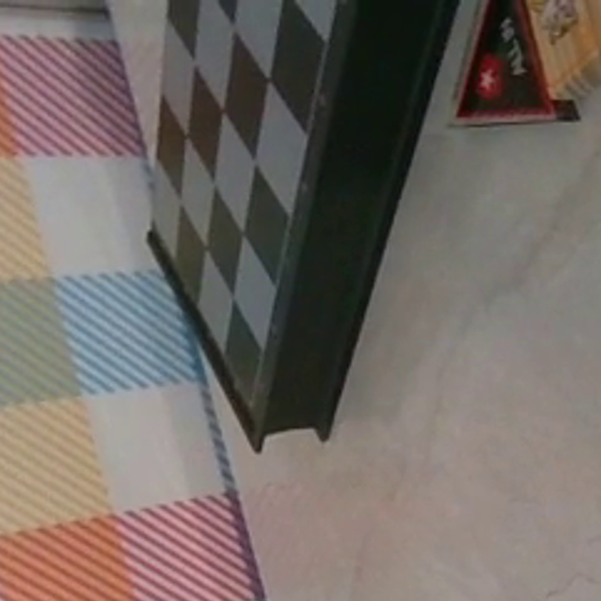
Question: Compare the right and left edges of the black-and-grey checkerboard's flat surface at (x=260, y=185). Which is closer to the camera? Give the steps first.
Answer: Normal (right, down, forward): x=-0.91, y=0.10, z=-0.41
Result: right

